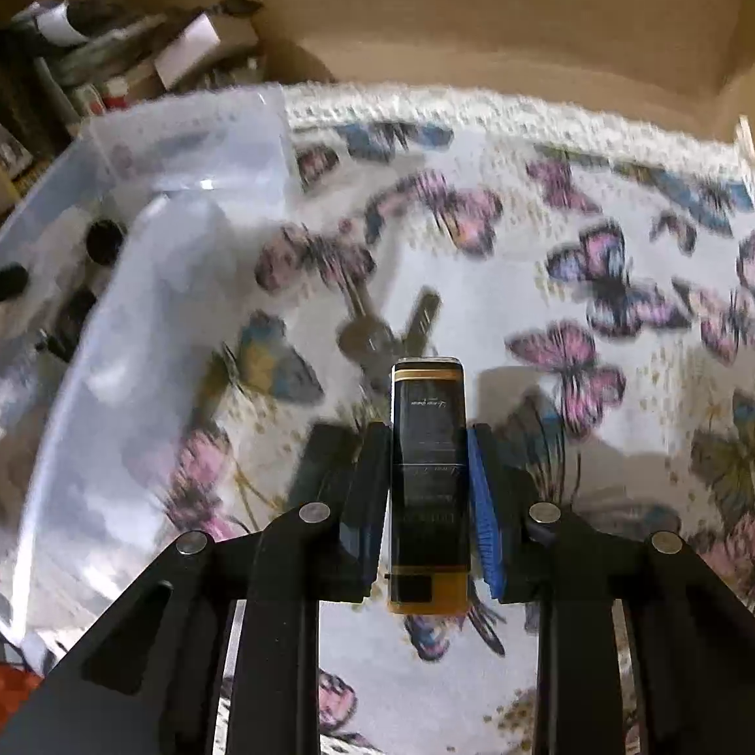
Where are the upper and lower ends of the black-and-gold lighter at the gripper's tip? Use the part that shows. x=431, y=357 and x=430, y=615
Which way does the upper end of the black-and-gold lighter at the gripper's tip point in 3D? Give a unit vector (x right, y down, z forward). [0.05, -0.93, 0.35]
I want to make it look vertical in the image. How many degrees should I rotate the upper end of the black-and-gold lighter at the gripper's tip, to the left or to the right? 0 deg
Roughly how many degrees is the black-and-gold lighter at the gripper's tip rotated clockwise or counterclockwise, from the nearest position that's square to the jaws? 0 deg
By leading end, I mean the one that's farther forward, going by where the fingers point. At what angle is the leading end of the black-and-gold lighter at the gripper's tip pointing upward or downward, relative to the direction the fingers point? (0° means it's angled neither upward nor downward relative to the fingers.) upward by 49 deg
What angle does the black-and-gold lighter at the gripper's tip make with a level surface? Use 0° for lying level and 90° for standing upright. 5 deg
